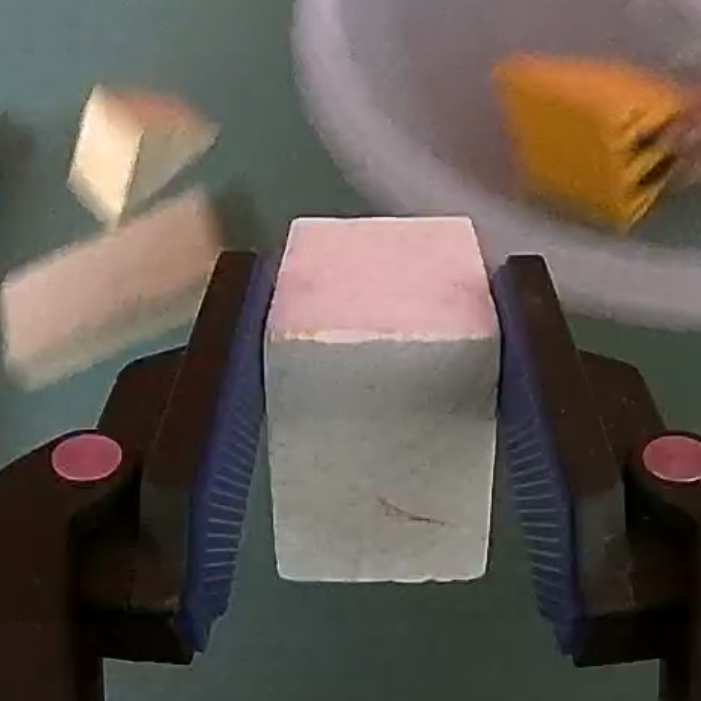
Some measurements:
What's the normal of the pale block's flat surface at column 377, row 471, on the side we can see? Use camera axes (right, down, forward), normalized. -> (-0.03, 0.59, -0.81)
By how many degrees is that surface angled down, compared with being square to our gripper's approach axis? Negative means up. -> 2
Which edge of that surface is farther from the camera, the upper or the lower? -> lower
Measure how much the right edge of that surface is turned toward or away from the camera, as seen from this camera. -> toward by 1°
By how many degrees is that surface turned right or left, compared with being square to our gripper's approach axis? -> left by 1°
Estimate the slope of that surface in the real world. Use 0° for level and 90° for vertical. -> 67°
